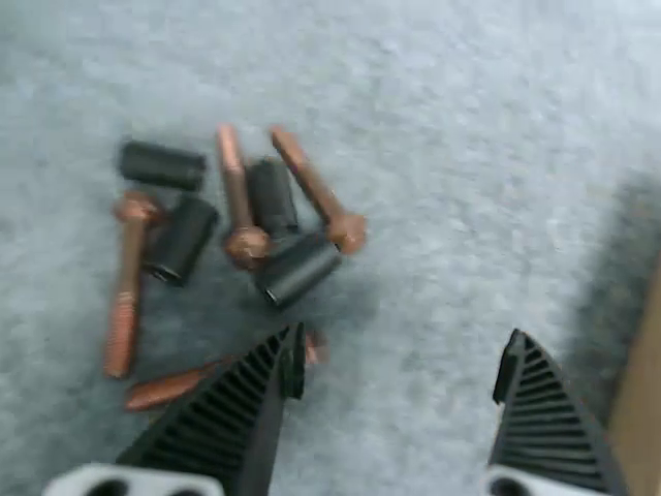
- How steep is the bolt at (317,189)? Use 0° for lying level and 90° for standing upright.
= 6 degrees
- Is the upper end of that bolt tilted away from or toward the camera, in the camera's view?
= away
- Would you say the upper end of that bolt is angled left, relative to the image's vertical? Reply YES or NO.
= YES
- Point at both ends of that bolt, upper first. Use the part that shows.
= (273,125) and (359,250)
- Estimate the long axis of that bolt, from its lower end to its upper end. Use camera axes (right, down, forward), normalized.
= [-0.49, -0.74, 0.47]
